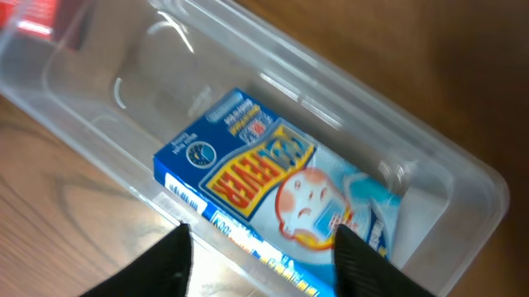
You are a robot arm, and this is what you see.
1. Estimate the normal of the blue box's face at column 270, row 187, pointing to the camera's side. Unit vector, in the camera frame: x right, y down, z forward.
(0.27, -0.52, -0.81)
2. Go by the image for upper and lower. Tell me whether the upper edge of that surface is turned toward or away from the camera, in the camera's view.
Away from the camera
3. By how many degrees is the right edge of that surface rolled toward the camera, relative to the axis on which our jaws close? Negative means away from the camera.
-15
